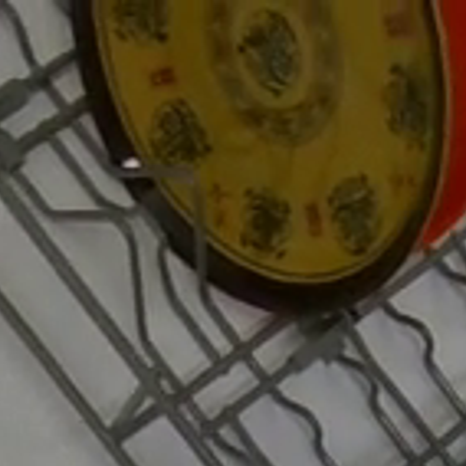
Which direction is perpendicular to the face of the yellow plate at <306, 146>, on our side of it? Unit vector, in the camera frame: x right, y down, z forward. [-0.67, 0.32, -0.67]
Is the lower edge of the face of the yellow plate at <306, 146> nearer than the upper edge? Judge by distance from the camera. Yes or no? no
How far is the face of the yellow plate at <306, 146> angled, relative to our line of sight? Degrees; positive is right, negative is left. -41
